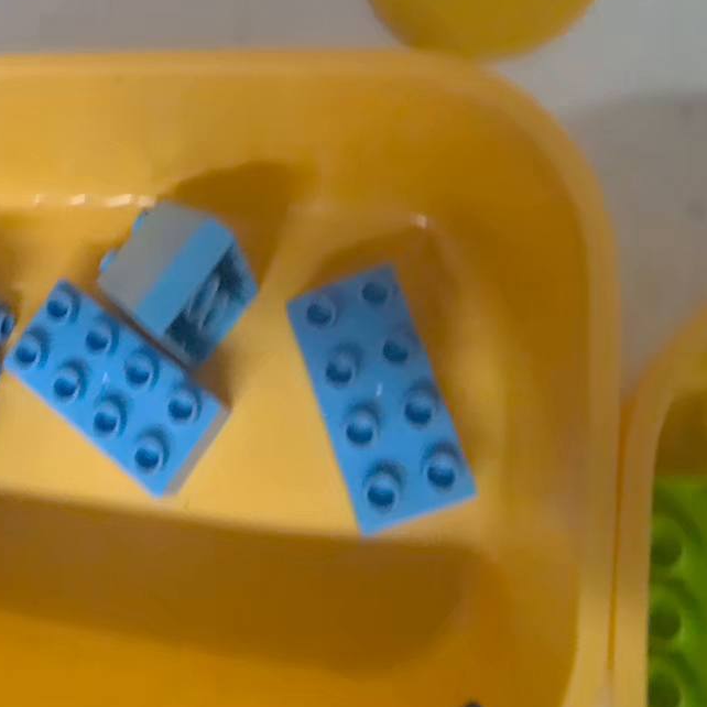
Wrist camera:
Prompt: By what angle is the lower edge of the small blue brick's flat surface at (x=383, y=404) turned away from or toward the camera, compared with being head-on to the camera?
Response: 5° toward the camera

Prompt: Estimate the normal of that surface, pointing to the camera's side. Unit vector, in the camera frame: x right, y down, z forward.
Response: [-0.03, -0.15, -0.99]

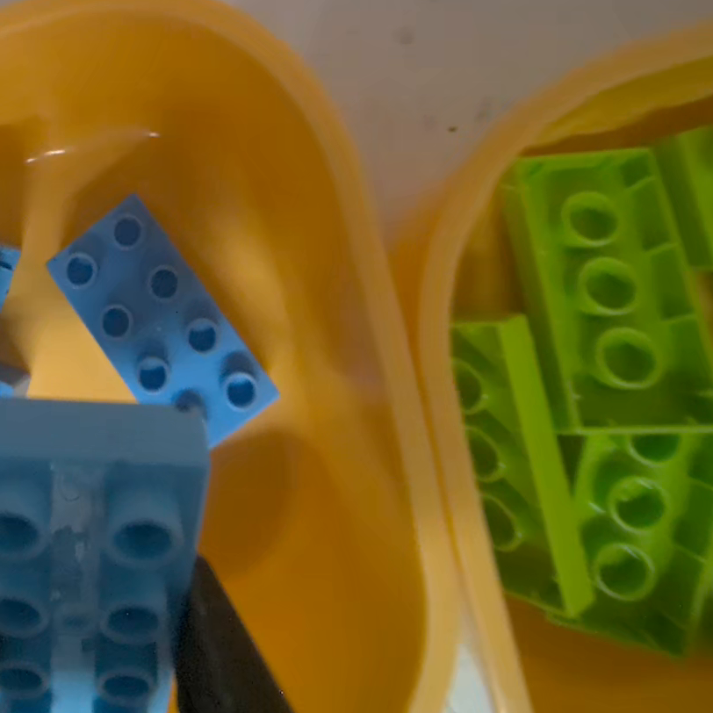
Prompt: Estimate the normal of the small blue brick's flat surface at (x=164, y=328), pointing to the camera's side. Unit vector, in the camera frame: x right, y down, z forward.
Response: [0.25, 0.14, -0.96]

